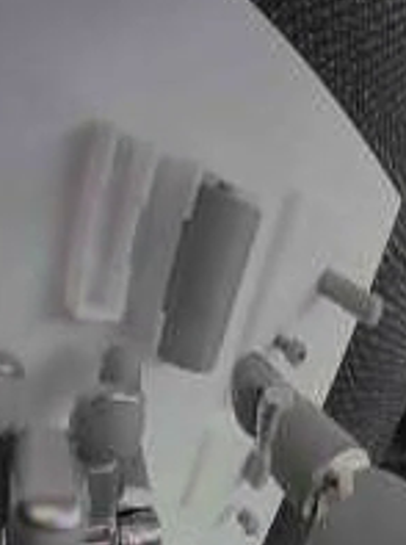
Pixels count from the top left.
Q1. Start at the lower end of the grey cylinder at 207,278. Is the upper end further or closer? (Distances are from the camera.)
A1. closer

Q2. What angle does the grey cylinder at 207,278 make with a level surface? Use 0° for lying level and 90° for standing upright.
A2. 3°

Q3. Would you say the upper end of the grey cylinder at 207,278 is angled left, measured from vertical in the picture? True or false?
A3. false

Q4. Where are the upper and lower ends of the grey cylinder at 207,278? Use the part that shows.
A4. 234,189 and 181,366

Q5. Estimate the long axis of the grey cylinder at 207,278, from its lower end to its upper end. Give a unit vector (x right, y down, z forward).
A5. (0.33, -0.92, -0.20)

